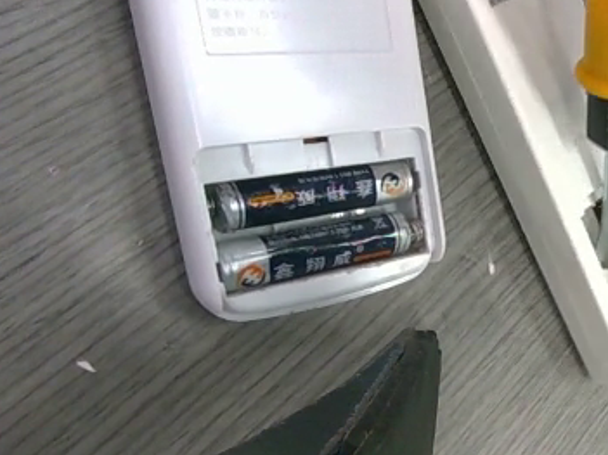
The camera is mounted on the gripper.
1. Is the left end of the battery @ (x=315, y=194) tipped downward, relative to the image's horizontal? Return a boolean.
True
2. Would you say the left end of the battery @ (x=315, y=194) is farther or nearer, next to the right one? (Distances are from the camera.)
Nearer
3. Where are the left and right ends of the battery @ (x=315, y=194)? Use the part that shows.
(x=209, y=211) and (x=414, y=177)
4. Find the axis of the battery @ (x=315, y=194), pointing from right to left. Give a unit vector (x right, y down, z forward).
x=-0.90, y=0.19, z=-0.38
